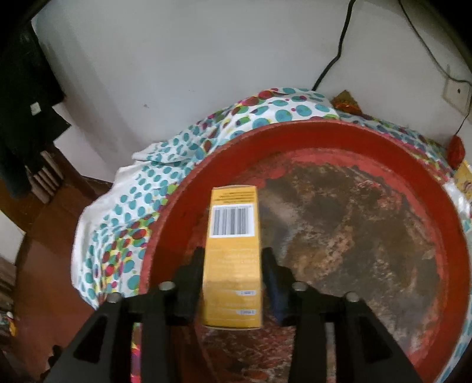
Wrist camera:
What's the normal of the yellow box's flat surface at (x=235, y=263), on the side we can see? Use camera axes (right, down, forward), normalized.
[-0.11, -0.62, -0.78]
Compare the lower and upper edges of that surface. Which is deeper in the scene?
upper
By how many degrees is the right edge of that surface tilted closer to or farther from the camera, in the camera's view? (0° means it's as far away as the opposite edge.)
closer by 6 deg
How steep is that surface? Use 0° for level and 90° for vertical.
1 deg
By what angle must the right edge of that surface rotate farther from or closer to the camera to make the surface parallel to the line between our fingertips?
turn it farther from the camera by 8 deg
